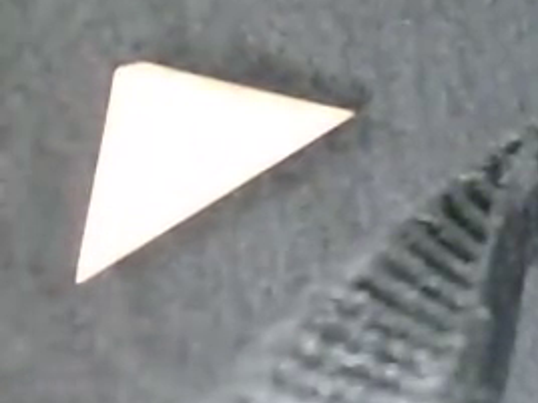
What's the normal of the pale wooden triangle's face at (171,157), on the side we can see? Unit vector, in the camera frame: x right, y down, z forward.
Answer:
[-0.35, 0.24, -0.90]
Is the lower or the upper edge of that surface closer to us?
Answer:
upper
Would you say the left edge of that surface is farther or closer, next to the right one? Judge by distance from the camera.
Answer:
farther
